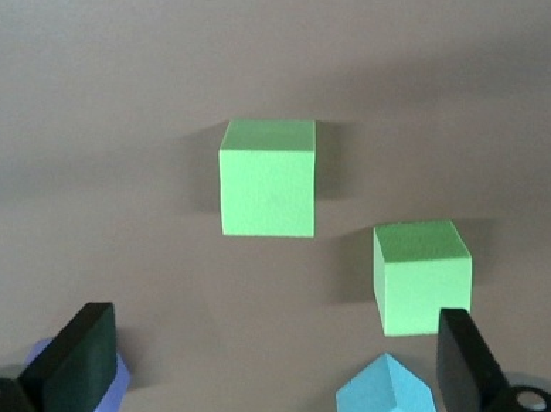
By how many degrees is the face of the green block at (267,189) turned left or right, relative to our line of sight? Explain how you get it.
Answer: Normal (right, down, forward): [-0.03, 0.45, -0.89]
Result: 3 degrees left
